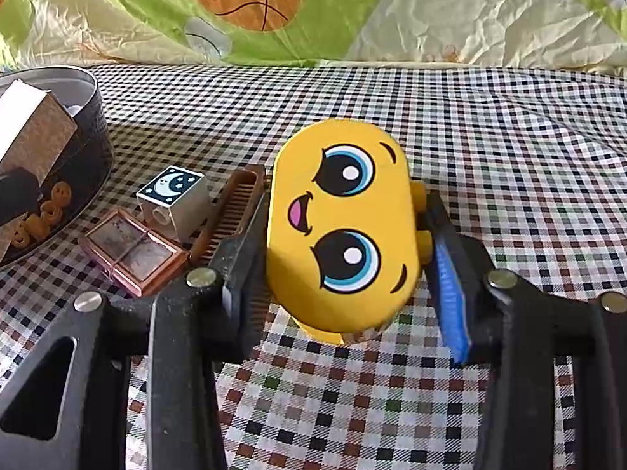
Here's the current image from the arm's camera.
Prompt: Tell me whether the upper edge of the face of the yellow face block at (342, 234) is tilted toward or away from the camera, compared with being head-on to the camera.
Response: Away.

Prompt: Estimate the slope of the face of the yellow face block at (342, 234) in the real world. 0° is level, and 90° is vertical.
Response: 24 degrees.

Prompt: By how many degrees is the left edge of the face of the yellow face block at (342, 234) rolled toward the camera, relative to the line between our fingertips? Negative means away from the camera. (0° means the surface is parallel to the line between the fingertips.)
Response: -2

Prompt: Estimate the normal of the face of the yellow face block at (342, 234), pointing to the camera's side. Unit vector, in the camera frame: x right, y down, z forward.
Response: (-0.11, -0.37, -0.92)

